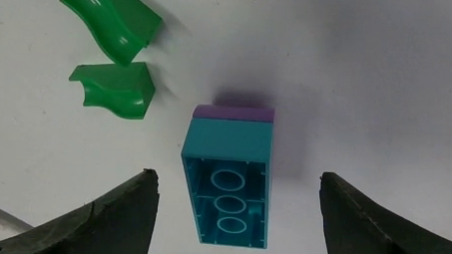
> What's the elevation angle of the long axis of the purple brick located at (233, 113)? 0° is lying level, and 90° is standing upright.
0°.
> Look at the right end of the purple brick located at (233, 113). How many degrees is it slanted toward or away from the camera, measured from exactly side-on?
8° toward.
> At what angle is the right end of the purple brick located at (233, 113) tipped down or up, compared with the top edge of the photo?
4° down.
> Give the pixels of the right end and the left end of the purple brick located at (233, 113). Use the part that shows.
(274, 116) and (193, 110)
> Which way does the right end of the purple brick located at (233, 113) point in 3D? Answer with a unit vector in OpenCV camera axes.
x=0.99, y=0.07, z=-0.15
